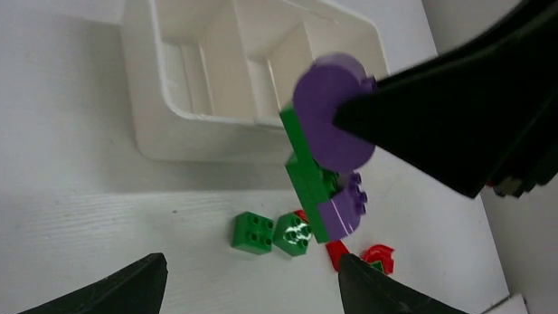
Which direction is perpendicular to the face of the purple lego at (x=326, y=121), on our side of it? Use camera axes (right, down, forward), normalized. [-0.28, 0.43, -0.86]
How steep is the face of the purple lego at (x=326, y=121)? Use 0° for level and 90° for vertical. 74°
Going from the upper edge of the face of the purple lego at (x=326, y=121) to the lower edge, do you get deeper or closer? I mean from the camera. Deeper
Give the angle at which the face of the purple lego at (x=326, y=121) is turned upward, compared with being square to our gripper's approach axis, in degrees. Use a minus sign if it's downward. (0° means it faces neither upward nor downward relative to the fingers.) 14
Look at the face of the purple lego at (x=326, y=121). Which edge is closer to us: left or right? Right
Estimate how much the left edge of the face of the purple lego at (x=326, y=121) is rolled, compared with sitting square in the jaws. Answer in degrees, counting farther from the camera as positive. 18
